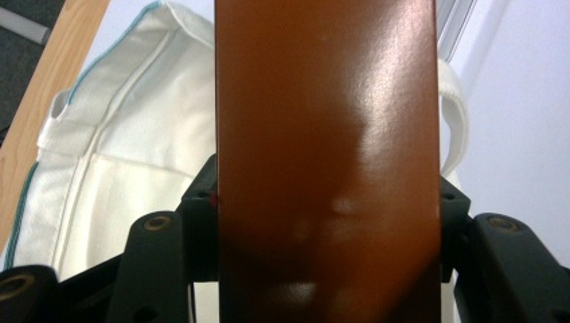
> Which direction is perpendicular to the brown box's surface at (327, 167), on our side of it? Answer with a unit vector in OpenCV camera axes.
x=-0.03, y=0.01, z=-1.00
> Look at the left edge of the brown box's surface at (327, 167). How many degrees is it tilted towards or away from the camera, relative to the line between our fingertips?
away by 2 degrees
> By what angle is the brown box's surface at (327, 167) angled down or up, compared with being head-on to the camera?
down by 2 degrees
